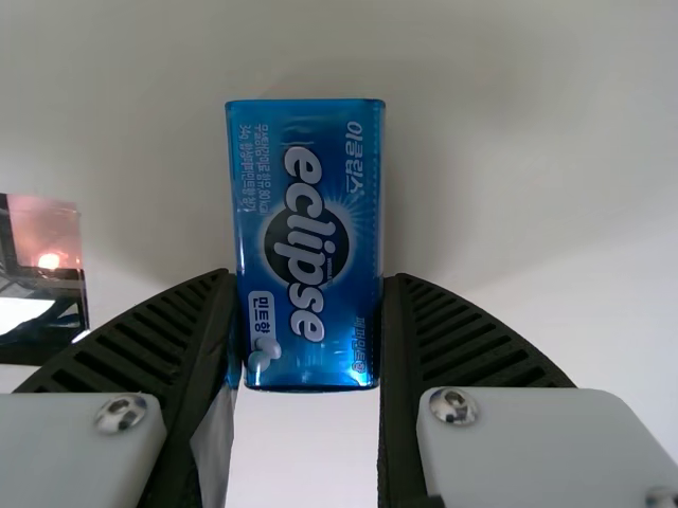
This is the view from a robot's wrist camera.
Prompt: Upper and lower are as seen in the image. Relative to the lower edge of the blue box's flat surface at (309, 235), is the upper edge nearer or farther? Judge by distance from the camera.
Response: Nearer

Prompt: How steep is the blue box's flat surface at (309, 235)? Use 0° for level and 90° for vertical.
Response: 7 degrees

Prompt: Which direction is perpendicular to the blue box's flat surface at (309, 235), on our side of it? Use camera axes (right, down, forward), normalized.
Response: (0.00, 0.23, -0.97)

